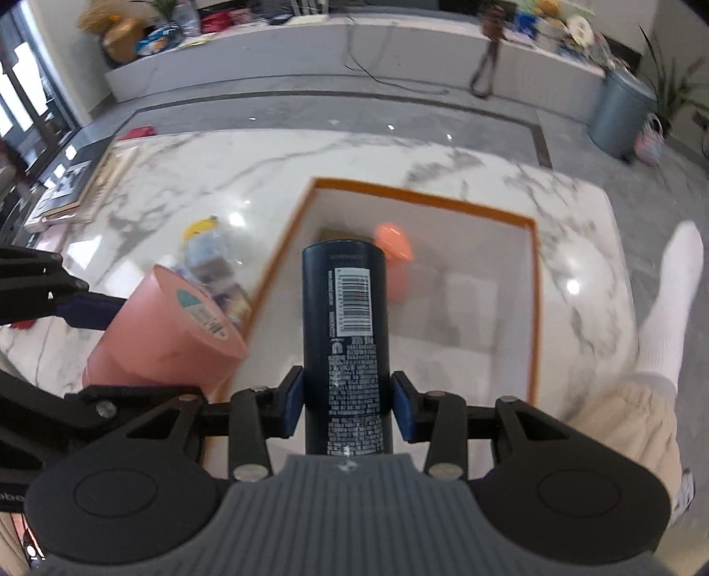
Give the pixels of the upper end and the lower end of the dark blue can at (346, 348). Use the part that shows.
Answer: (343, 239) and (348, 456)
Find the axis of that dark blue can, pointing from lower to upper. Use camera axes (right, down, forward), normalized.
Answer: (-0.03, -0.97, 0.24)
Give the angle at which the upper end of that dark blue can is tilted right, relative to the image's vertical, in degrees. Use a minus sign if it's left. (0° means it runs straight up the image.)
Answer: -1
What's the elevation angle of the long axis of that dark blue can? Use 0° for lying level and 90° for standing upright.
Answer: 17°
